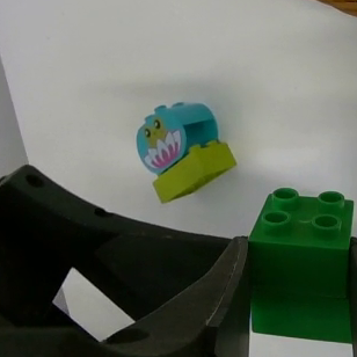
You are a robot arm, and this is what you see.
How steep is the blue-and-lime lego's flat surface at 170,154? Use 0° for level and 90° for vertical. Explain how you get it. Normal (right, down, forward): (-0.77, 0.25, -0.59)
Up: (-0.77, 0.26, -0.58)
Result: 1°
